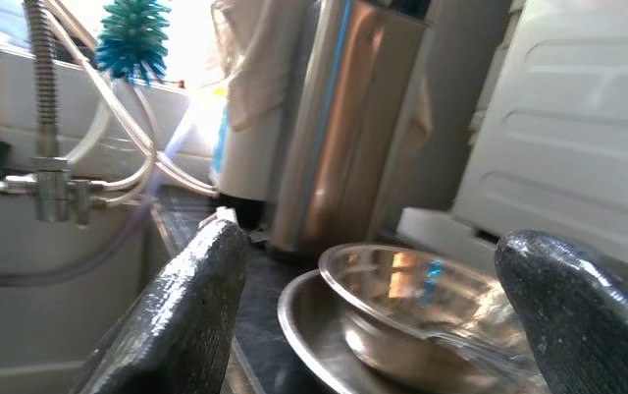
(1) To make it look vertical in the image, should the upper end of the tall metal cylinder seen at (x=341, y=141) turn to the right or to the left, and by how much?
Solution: Turn it 16 deg left
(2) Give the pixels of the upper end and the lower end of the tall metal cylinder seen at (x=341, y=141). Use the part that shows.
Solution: (x=380, y=5) and (x=307, y=259)
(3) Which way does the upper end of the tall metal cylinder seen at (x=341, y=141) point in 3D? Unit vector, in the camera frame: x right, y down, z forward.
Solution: x=0.27, y=-0.95, z=-0.14
